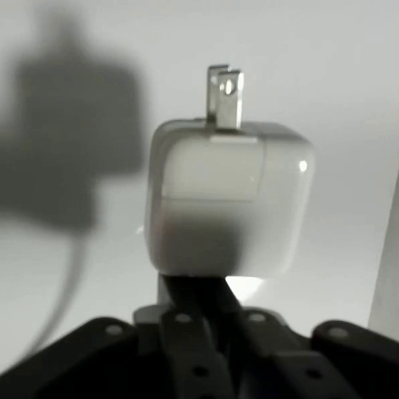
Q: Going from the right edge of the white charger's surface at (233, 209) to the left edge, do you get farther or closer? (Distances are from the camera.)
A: closer
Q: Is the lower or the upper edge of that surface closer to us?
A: upper
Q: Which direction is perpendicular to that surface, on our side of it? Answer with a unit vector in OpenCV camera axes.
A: x=0.19, y=0.35, z=-0.92
